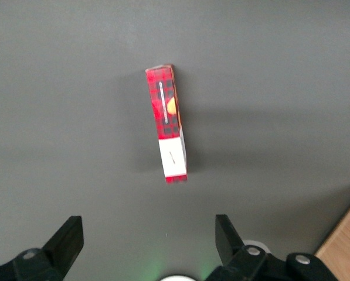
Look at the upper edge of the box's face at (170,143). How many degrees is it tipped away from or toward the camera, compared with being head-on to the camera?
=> 20 deg toward the camera
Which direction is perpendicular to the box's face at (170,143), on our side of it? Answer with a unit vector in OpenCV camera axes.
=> [0.03, 0.34, -0.94]
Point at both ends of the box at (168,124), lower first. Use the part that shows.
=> (178,181) and (157,65)
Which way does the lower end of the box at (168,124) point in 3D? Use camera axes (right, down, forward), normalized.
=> [0.17, 0.93, 0.32]
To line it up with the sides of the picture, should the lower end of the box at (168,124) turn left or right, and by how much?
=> Turn it 10 deg left
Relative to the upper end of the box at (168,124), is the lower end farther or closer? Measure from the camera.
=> Farther
